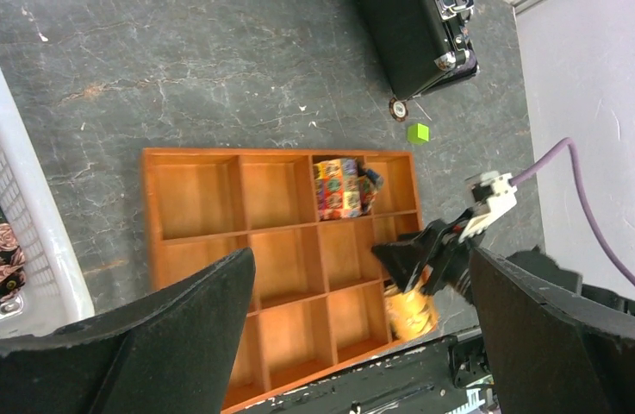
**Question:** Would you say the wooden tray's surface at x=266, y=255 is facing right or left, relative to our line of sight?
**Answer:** Right.

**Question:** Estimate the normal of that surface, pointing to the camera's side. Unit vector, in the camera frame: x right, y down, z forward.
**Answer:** [0.49, -0.14, -0.86]

